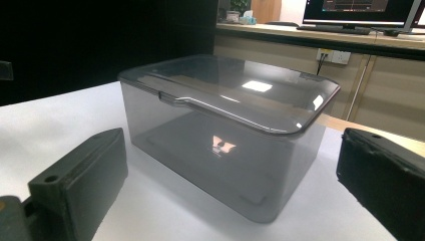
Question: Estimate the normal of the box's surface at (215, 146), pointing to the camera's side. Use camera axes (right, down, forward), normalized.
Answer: x=-0.63, y=0.35, z=-0.70

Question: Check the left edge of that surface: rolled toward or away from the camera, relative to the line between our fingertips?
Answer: Away from the camera.

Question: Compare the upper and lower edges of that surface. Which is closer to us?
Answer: The upper edge.

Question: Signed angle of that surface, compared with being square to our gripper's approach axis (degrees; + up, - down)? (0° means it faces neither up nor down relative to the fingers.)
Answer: -9

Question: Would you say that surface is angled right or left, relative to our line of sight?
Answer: Left.

